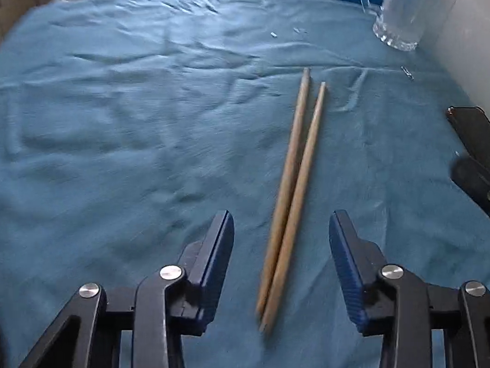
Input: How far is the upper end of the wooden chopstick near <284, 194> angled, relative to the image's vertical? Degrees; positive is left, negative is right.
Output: -11
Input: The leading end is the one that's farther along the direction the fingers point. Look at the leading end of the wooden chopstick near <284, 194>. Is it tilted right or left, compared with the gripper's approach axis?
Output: Right
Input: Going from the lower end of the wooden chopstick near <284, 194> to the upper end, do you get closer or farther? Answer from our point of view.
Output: Farther
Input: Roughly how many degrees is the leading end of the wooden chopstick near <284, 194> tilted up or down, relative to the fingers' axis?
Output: Up by 35°
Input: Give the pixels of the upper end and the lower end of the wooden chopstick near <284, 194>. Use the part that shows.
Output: <307, 68> and <258, 319>
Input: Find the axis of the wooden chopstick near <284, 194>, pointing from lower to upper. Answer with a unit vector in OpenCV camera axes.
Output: x=0.24, y=-0.83, z=0.50
